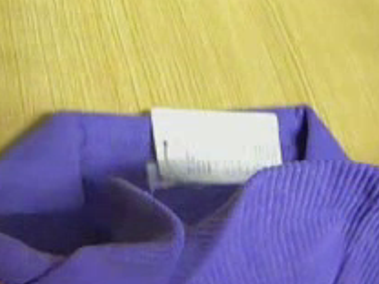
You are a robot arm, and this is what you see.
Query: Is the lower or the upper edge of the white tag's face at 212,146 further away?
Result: upper
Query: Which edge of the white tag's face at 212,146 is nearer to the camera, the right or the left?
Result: left
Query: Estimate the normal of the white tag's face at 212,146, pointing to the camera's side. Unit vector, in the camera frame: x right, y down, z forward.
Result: (0.39, -0.38, -0.84)
